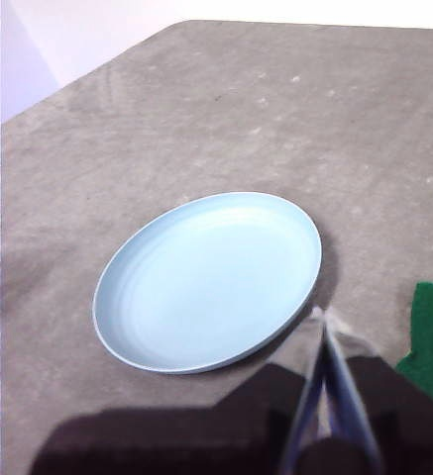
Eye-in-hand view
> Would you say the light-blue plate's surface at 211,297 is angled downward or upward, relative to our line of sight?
up
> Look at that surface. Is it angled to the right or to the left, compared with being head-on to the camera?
left
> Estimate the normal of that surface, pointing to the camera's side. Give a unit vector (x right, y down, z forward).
[-0.32, -0.70, -0.64]
